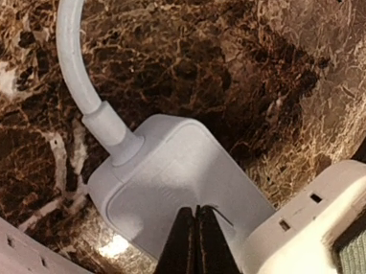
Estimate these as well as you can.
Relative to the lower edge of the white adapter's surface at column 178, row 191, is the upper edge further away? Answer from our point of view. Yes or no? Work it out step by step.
Normal (right, down, forward): [0.48, 0.14, -0.86]
Result: no
